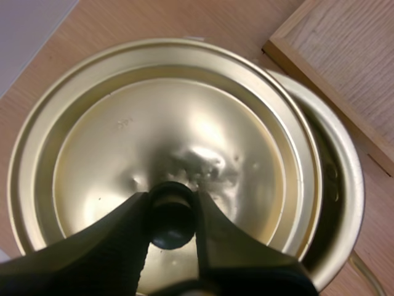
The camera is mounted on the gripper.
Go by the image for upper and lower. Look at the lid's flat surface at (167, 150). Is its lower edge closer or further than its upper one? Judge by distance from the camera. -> Further.
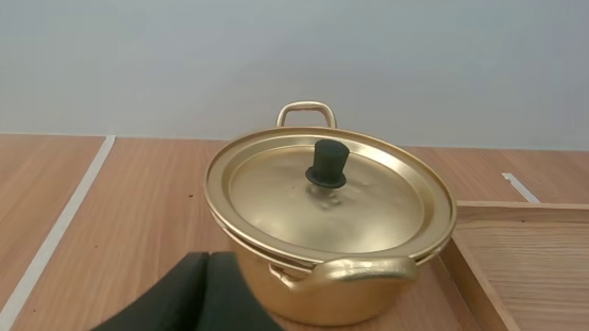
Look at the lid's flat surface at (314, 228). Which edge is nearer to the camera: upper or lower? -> Lower.
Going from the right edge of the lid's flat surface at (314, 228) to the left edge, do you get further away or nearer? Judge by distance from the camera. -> Nearer.
